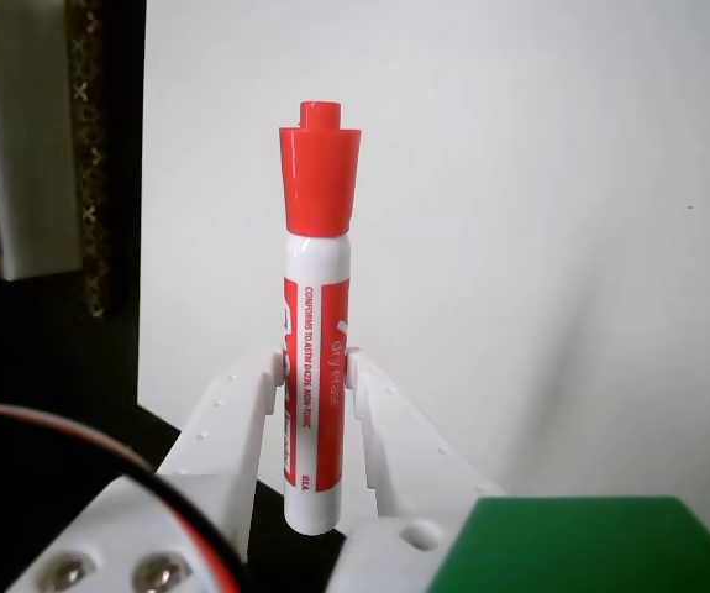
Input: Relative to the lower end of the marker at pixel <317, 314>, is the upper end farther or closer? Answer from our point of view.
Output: closer
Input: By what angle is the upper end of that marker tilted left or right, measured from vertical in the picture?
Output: 1 degree right
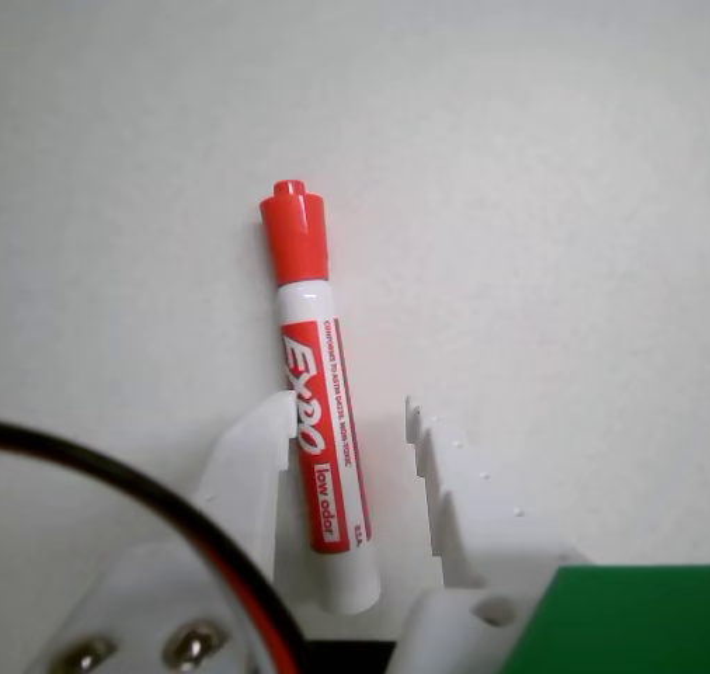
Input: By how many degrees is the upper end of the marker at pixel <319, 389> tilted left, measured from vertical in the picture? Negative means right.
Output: 8
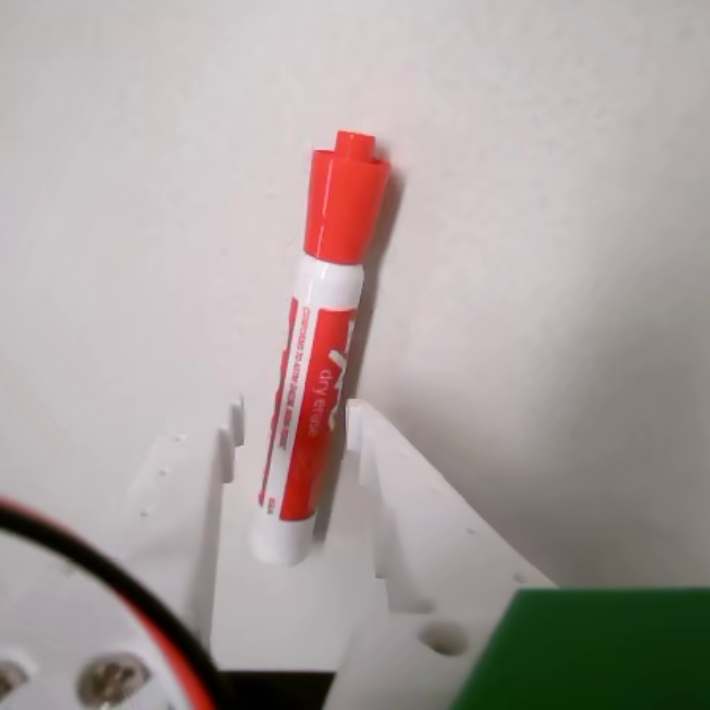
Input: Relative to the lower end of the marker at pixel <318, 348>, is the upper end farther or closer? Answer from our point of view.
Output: closer
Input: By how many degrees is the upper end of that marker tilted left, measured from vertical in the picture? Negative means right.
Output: -11
